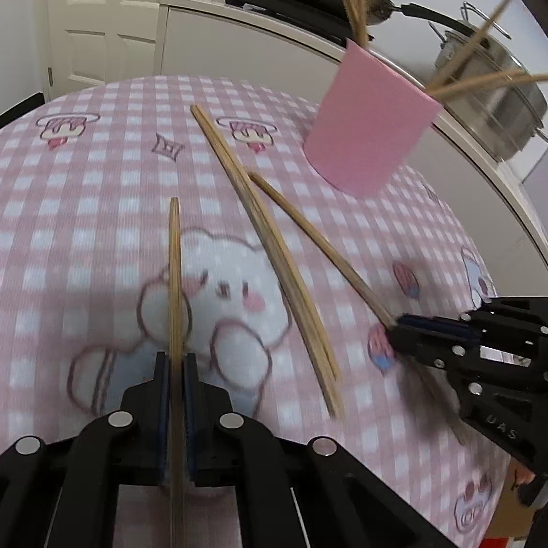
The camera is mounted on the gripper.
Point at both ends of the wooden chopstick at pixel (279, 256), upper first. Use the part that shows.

(193, 104) and (342, 417)

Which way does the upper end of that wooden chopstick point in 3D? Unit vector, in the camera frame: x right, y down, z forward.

(-0.39, -0.86, 0.33)

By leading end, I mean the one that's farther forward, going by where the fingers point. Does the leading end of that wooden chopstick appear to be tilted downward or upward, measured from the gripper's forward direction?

up

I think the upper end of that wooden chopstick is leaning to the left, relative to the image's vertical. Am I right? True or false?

true

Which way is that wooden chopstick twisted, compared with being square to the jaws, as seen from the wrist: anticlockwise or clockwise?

anticlockwise

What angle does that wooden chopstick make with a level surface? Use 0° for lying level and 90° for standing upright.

1 degree

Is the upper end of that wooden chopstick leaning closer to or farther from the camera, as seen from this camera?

farther

